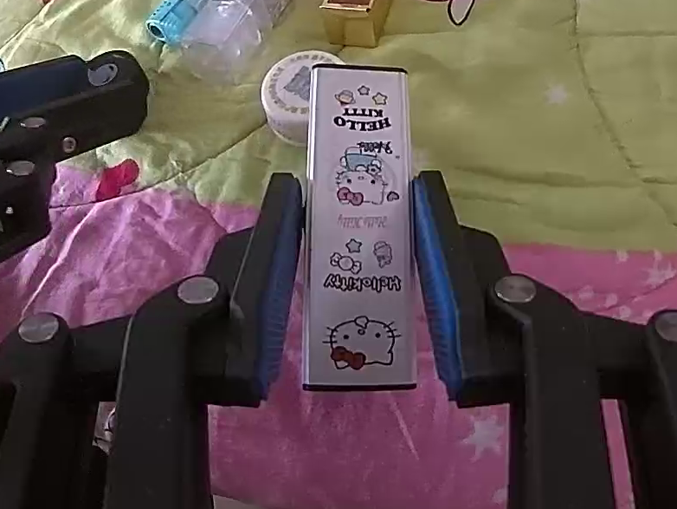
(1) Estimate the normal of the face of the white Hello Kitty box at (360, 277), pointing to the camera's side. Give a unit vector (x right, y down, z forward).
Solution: (0.00, -0.19, -0.98)
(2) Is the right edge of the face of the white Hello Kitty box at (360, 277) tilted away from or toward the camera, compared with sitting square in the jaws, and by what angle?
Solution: 2° away
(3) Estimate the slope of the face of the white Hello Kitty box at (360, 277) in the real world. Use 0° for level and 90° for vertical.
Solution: 13°
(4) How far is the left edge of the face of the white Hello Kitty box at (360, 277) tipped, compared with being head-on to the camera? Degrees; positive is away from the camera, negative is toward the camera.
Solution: -2
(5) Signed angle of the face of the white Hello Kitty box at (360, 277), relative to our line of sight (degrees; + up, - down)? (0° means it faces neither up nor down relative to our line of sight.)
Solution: 9
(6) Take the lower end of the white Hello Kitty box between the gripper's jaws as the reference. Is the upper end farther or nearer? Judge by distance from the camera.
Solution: farther
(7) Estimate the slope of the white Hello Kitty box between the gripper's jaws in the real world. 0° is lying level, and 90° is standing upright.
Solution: 11°
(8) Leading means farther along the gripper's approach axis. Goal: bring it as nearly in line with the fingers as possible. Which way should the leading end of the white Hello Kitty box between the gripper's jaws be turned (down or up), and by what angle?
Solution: turn it 43° down
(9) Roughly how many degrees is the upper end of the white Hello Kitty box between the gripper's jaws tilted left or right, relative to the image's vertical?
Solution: 1° left
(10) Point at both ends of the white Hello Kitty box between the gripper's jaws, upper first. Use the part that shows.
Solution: (356, 62) and (360, 393)
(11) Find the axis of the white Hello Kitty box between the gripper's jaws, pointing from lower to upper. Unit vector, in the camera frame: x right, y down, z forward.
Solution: (0.00, -0.98, 0.18)
